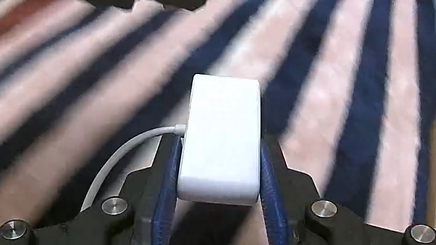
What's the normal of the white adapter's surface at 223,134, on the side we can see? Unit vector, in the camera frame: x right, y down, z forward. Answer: [0.06, -0.56, -0.83]
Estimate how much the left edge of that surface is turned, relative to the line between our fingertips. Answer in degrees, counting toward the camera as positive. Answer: 2
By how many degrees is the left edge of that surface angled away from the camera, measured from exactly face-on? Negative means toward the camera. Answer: -5
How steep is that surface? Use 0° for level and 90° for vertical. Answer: 7°
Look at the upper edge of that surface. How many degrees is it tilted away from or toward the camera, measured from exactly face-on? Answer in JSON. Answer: {"direction": "away", "degrees": 32}
